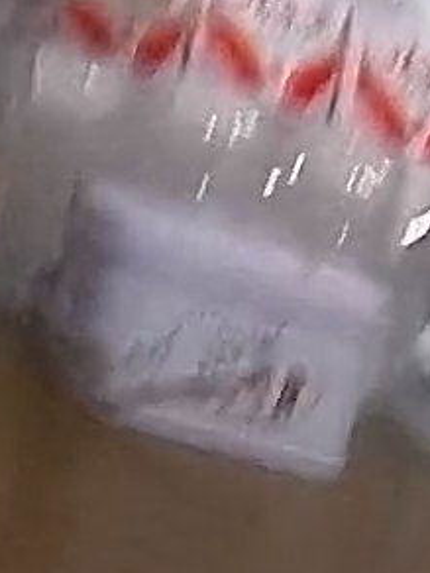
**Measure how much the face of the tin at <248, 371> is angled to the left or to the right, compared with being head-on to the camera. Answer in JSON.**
{"direction": "right", "degrees": 25}

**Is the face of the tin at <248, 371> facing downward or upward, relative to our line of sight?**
down

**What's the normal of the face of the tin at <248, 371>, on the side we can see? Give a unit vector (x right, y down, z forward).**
[0.40, 0.17, -0.90]

